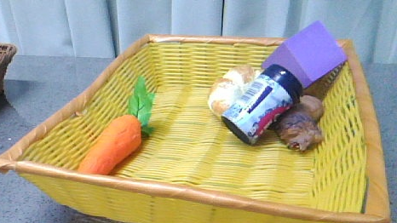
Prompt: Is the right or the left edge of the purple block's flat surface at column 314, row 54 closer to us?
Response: The left edge

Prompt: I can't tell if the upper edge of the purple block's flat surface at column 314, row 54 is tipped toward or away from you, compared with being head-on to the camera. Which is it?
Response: Away from me

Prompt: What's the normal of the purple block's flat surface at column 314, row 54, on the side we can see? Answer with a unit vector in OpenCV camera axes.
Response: (0.22, -0.35, -0.91)

